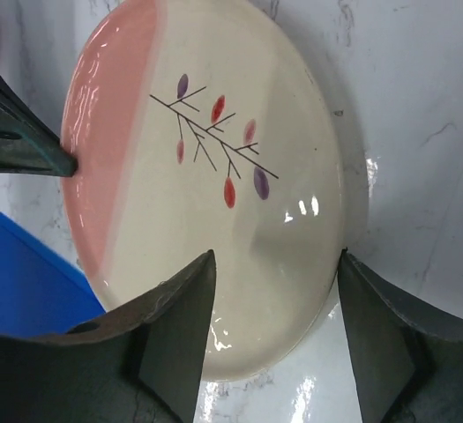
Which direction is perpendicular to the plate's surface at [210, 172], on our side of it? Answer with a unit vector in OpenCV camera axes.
(-0.64, 0.14, -0.76)

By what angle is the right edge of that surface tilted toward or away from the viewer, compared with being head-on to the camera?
toward by 43°

